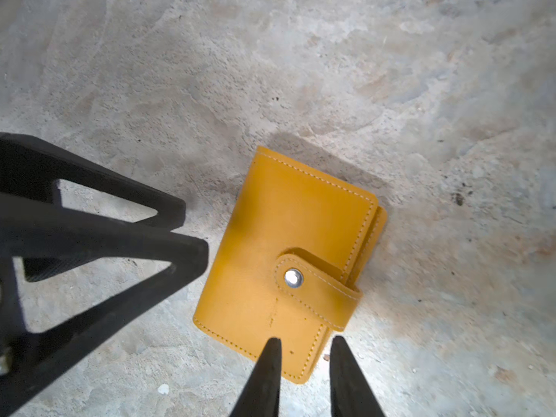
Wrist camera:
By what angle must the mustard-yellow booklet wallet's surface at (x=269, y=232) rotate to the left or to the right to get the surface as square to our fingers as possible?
turn it to the right by 16°

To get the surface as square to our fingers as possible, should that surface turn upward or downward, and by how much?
turn it downward by 26°

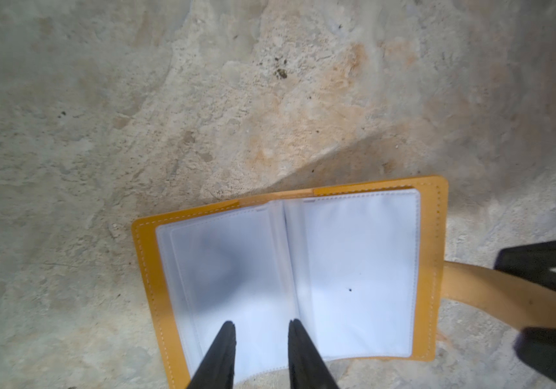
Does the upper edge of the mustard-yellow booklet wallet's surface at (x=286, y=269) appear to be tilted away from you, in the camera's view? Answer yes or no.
no

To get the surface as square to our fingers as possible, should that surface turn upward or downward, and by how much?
turn it downward by 16°

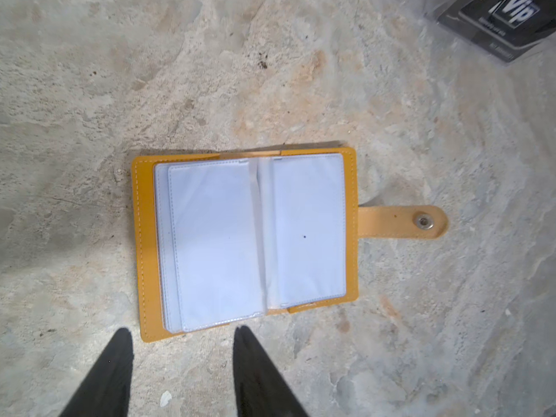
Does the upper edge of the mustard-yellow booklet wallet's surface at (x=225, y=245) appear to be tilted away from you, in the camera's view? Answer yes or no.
no

